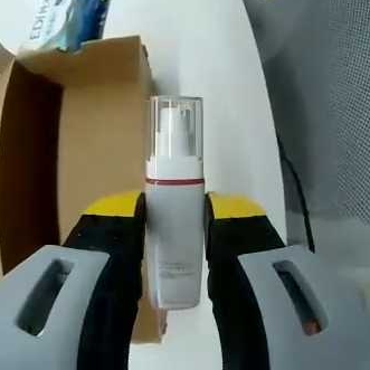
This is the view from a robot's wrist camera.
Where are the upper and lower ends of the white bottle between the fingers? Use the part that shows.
(175, 96) and (174, 309)
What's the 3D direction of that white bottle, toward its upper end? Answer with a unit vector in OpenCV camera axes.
[0.00, -0.99, -0.15]
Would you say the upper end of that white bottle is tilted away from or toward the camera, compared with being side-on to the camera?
toward
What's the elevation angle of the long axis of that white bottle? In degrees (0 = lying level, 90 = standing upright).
10°
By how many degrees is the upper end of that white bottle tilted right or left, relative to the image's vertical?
0°
